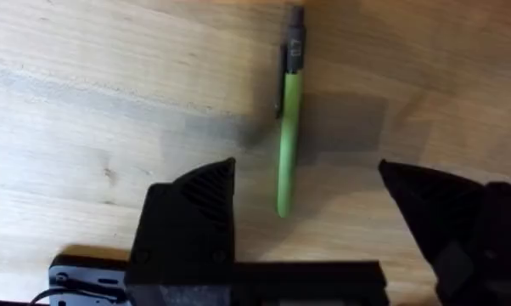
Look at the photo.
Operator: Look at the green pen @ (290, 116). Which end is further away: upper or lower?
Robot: the lower end
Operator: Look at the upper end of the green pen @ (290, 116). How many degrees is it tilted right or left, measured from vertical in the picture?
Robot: 3 degrees right
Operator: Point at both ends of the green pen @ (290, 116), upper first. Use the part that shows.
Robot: (296, 6) and (283, 217)
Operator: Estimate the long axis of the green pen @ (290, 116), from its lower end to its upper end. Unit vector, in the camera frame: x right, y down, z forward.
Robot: [0.00, -0.85, -0.53]
